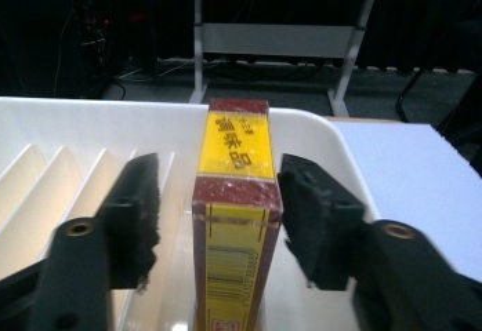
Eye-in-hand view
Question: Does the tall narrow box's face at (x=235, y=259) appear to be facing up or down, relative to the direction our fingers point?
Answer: Down

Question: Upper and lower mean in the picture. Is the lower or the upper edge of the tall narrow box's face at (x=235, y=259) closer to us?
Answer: The upper edge

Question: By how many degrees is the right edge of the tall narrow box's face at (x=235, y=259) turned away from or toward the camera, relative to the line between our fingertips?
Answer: 7° toward the camera

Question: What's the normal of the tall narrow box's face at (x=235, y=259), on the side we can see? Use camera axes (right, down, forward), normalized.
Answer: [0.01, 0.61, -0.79]

